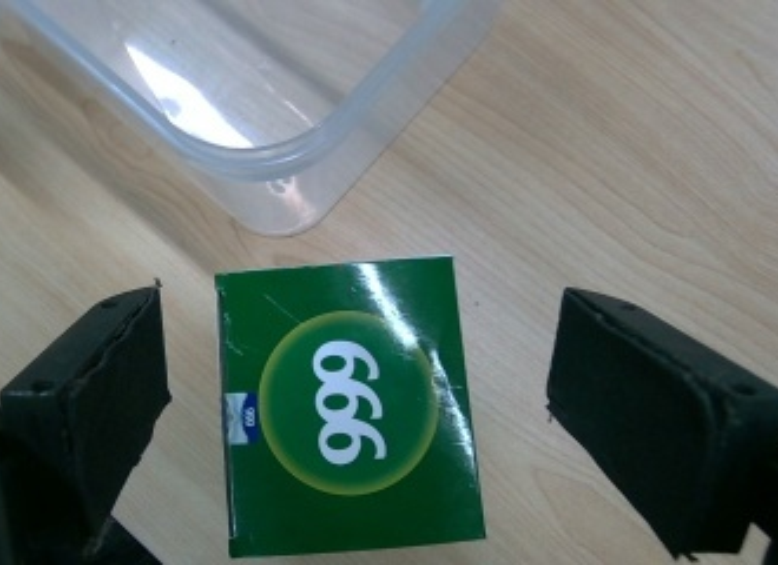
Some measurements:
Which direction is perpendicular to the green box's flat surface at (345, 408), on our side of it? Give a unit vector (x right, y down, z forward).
x=0.14, y=-0.15, z=-0.98
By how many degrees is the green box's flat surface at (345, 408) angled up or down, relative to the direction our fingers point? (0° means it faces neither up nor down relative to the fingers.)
up by 26 degrees
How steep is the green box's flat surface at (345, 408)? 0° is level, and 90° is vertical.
1 degree
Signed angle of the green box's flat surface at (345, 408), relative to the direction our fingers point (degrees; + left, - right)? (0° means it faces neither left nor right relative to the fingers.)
1
